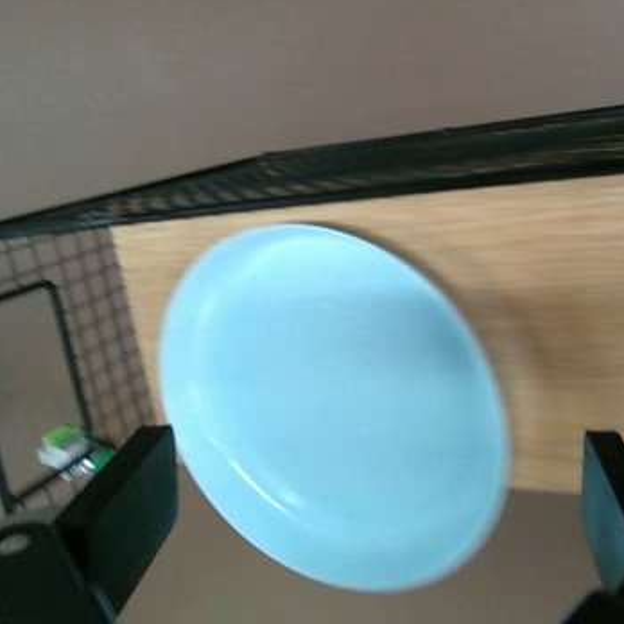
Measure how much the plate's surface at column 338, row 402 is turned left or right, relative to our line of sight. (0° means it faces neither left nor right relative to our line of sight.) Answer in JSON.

{"direction": "left", "degrees": 31}

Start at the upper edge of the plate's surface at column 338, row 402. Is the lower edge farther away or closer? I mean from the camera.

farther away

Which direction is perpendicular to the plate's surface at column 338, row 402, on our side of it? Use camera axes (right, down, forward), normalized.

(-0.50, 0.33, -0.80)

